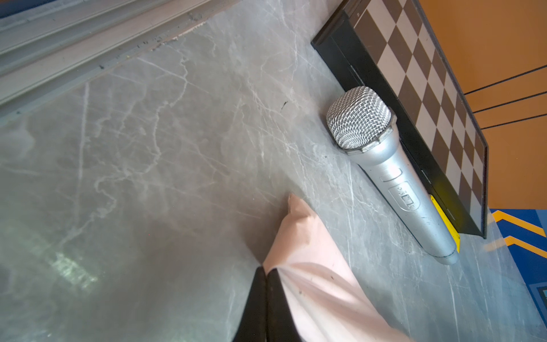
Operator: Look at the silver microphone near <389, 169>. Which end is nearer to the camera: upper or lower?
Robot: The upper end
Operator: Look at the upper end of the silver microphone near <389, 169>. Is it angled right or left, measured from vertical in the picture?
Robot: Left
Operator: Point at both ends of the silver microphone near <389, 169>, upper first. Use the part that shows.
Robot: <342, 95> and <450, 264>
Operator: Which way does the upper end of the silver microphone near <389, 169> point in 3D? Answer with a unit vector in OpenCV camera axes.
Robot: (-0.66, -0.63, -0.41)
